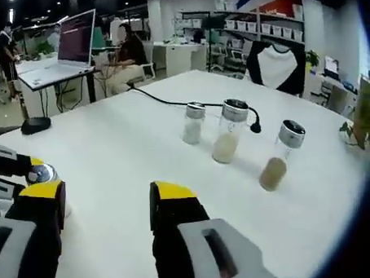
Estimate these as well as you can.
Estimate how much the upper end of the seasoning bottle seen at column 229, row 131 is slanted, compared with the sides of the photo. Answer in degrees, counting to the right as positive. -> 17
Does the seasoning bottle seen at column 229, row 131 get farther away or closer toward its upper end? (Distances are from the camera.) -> closer
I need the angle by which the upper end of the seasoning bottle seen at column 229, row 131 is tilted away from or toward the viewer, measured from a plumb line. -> 2° away
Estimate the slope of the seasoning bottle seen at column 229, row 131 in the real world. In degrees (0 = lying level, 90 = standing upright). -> 88°
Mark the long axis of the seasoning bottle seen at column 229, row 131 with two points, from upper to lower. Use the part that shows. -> column 237, row 99 and column 219, row 162
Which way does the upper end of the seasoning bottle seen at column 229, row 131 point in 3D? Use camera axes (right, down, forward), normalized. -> [0.16, -0.83, -0.53]
